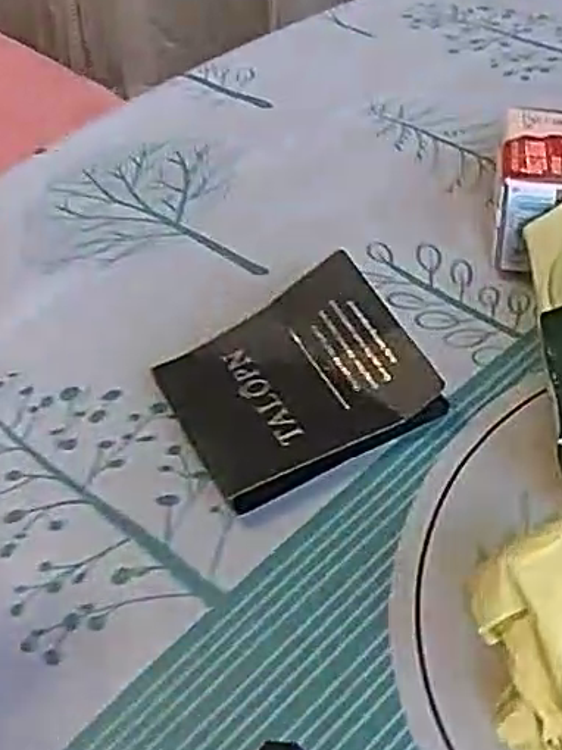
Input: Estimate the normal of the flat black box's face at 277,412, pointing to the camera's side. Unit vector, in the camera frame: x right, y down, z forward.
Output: [-0.19, -0.65, -0.74]
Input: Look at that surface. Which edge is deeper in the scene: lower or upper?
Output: upper
